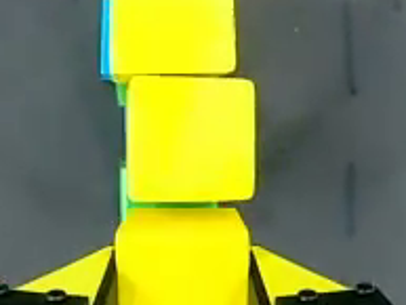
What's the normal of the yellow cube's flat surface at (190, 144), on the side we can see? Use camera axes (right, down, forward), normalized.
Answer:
(0.13, 0.09, -0.99)
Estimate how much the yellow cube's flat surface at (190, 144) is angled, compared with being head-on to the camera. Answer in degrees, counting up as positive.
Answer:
-4
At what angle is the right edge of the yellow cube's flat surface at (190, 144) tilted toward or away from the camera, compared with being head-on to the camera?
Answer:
6° away
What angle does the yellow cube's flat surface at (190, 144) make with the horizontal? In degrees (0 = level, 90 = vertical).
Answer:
3°
